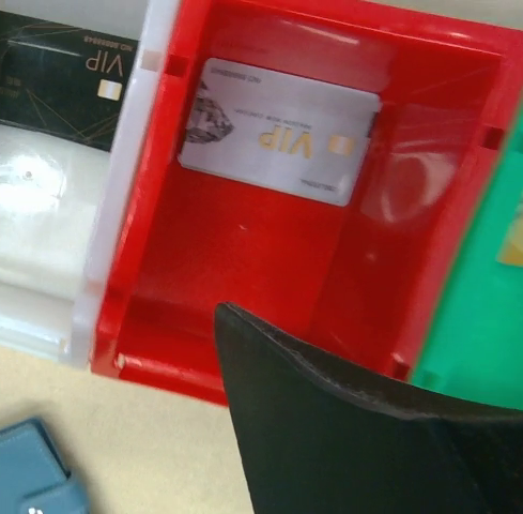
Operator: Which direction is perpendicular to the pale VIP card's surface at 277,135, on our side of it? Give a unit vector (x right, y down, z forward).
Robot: [0.22, 0.16, -0.96]
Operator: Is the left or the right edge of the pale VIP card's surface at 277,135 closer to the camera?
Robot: left
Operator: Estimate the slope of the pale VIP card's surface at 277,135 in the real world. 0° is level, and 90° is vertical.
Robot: 0 degrees
